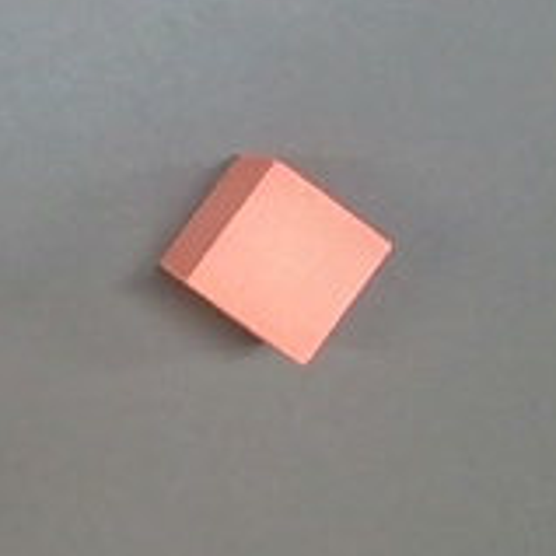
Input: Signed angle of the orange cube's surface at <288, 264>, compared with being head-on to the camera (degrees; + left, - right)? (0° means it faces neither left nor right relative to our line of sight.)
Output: -15
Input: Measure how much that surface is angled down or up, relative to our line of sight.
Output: 6° down
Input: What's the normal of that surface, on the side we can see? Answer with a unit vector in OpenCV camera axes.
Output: (0.25, 0.11, -0.96)
